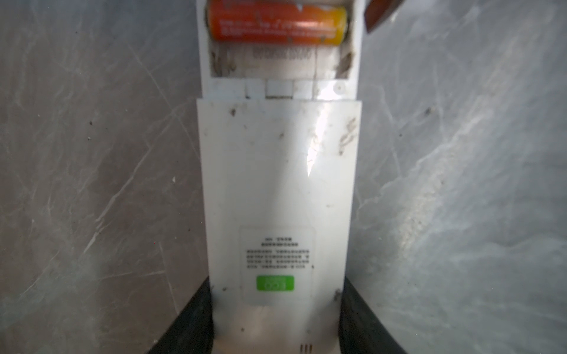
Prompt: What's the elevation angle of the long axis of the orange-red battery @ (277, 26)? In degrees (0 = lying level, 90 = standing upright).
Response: 18 deg

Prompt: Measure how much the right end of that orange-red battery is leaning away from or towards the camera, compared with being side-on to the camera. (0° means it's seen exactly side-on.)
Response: 0 deg

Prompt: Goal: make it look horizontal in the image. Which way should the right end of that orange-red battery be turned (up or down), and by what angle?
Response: turn it up by 1 deg

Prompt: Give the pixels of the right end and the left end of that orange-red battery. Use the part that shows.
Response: (347, 28) and (207, 25)

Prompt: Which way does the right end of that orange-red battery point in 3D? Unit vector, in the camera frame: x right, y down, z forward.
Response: x=1.00, y=0.01, z=0.04

